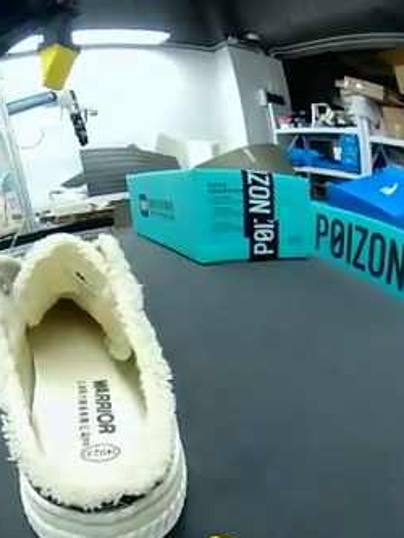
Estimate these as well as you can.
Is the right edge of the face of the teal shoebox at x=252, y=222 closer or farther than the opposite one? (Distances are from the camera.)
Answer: Farther.
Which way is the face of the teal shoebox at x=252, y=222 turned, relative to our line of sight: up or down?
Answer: Down.
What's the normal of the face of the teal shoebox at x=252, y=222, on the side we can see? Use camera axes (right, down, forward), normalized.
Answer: (0.46, 0.24, -0.85)
